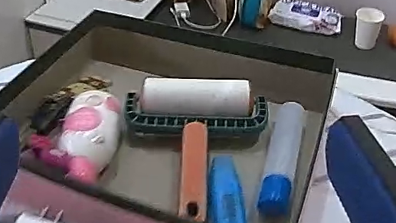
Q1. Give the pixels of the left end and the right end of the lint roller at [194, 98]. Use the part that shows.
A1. [136, 95] and [253, 99]

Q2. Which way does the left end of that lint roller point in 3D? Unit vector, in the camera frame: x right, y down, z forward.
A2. [-1.00, -0.04, -0.01]

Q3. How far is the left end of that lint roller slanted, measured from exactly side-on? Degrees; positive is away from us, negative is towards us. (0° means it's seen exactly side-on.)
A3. 0

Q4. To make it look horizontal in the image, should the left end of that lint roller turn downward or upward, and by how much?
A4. Turn it 2 deg downward

